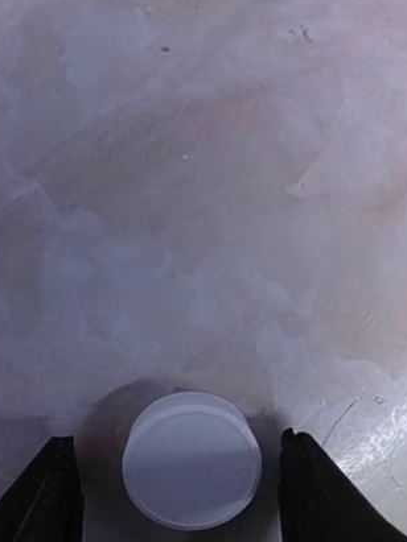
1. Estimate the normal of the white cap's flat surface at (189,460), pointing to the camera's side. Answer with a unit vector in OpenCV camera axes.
(0.05, -0.09, -0.99)
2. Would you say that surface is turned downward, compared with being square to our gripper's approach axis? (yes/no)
no
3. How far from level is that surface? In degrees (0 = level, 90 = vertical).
2 deg
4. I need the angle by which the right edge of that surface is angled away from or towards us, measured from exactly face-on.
2 deg away
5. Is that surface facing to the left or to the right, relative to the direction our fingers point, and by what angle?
0 deg
